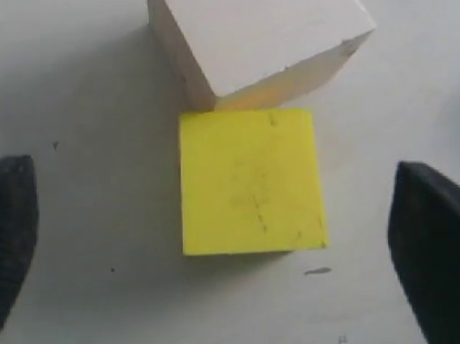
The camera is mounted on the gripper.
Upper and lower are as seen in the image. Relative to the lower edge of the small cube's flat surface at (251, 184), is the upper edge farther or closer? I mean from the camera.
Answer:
farther
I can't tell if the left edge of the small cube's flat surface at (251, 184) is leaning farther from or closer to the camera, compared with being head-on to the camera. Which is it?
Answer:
closer to the camera
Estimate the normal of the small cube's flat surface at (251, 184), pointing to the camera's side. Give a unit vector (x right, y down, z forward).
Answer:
[0.11, -0.16, -0.98]
